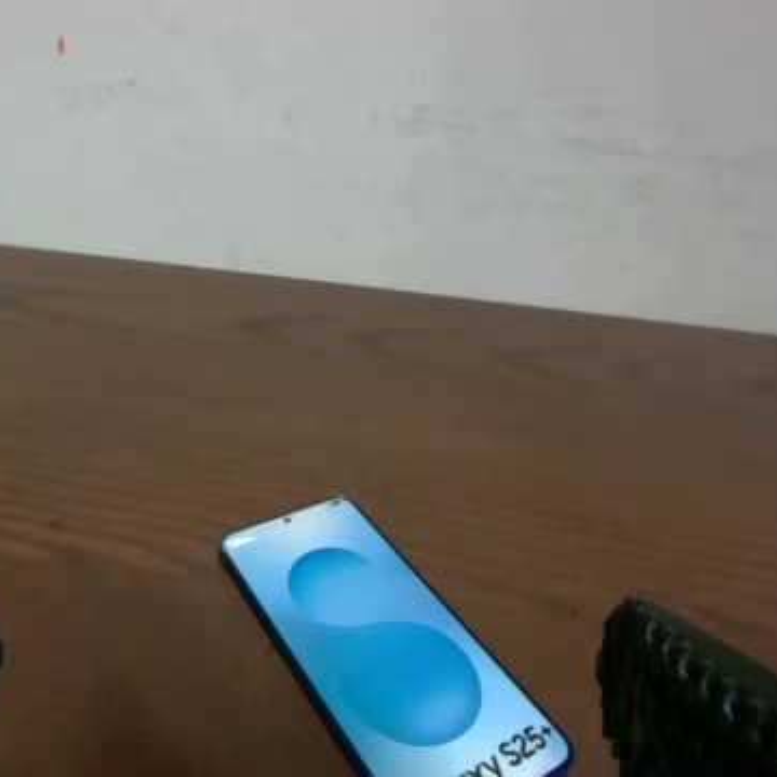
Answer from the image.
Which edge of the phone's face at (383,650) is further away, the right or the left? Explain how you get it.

Normal (right, down, forward): x=0.14, y=-0.84, z=-0.53
Result: right

